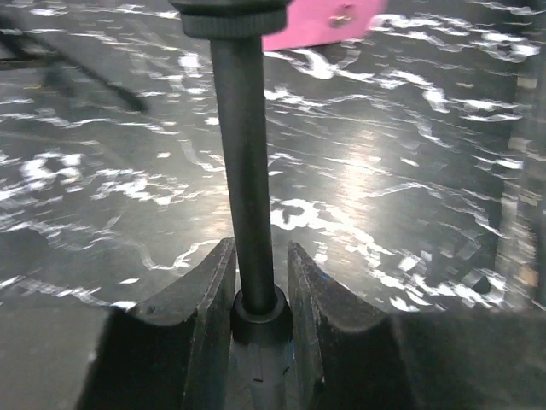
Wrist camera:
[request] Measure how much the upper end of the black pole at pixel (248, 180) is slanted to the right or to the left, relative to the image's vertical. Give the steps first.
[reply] Ends: upper (234, 37); lower (262, 314)
Result: 6° left
